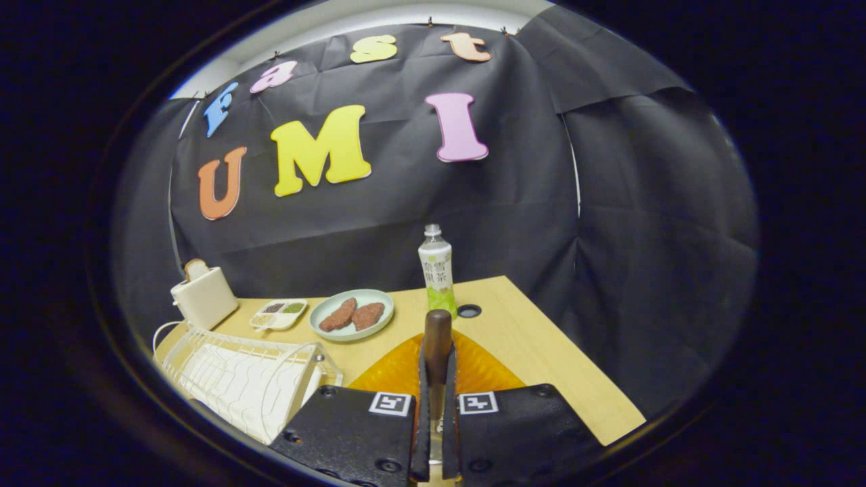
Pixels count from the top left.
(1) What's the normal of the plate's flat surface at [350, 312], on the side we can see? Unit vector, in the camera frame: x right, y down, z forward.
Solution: x=-0.16, y=-0.94, z=-0.31
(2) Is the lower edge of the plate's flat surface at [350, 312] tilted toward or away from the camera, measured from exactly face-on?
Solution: Toward.
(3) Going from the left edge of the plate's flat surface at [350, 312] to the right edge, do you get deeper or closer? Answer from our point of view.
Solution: Closer.
